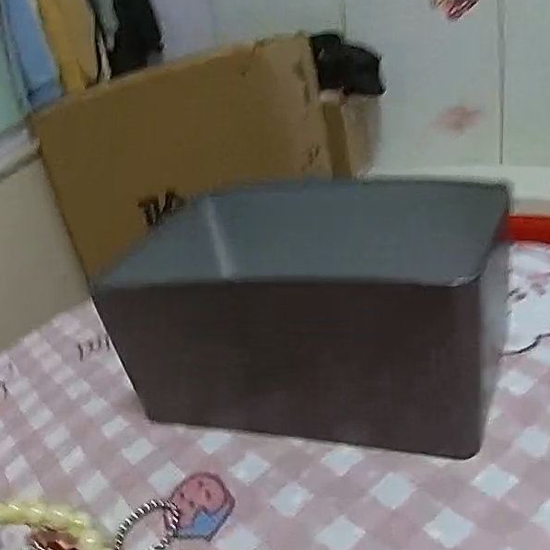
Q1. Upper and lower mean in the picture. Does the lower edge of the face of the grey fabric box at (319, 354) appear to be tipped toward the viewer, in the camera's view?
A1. no

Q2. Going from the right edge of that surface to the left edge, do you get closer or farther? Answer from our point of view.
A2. farther

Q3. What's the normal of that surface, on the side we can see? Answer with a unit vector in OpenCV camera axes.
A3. (-0.40, 0.48, -0.78)

